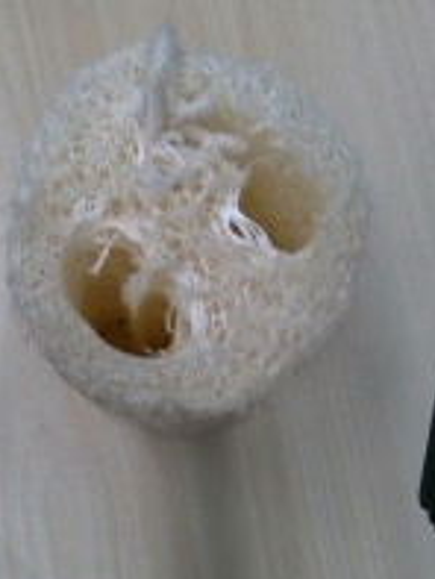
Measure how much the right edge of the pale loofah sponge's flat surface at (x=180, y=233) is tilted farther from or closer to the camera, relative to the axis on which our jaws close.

Closer to the camera by 4 deg

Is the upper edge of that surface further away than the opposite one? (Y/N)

Y

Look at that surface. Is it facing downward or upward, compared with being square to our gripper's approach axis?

Upward

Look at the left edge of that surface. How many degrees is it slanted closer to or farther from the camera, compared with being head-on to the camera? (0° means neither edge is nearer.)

Closer to the camera by 1 deg

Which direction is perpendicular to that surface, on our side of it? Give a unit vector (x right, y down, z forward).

[0.08, -0.08, -0.99]

